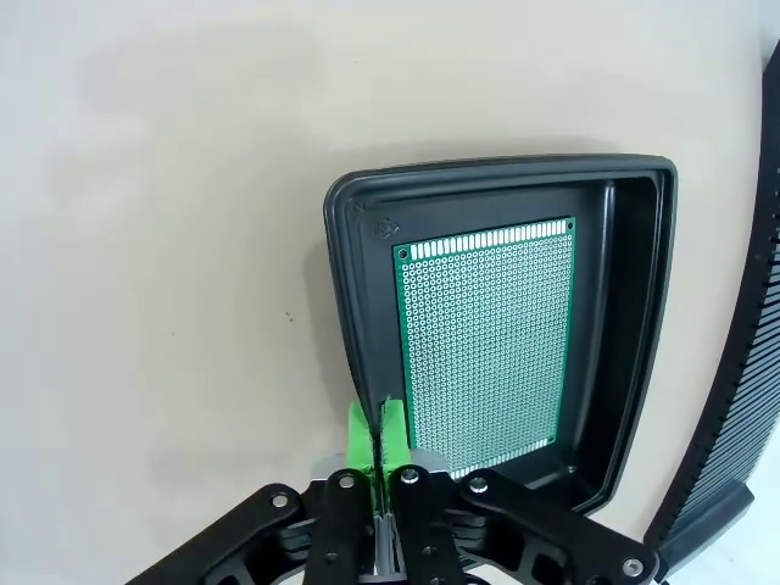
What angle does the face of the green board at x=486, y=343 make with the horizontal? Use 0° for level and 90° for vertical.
2 degrees
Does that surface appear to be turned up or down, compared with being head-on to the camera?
down
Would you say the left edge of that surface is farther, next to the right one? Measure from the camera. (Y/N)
N
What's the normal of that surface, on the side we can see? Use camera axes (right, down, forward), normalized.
x=0.31, y=0.34, z=-0.89
